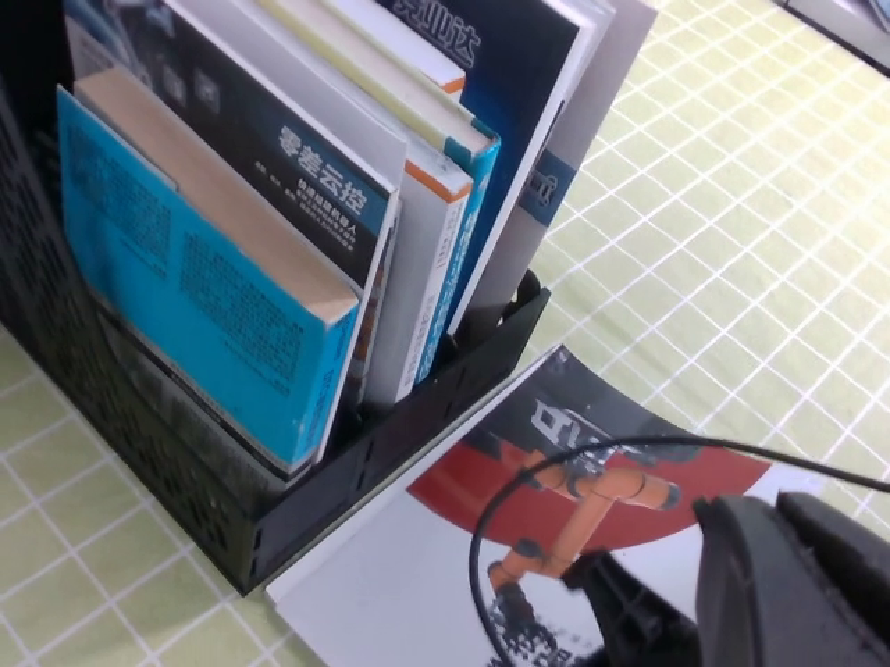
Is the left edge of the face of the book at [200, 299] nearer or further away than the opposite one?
further away
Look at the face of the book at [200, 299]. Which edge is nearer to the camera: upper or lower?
upper
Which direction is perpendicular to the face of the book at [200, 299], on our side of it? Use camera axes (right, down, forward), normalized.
x=-0.63, y=0.44, z=-0.64
